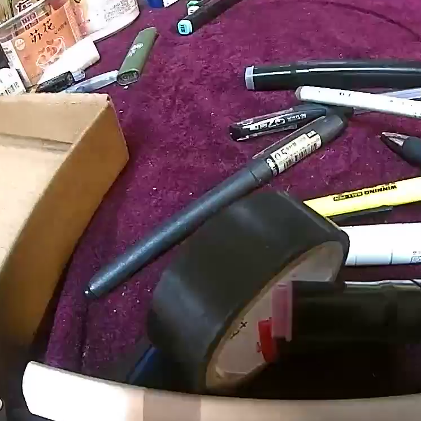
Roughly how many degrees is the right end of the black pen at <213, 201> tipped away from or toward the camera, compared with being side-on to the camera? 10 degrees away
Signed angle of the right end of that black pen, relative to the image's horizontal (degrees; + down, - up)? -35
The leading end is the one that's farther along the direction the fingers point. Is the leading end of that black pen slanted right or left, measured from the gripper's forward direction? right
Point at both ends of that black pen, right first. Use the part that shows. <348, 114> and <88, 297>
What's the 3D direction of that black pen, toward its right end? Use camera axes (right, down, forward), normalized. x=0.82, y=-0.57, z=0.11
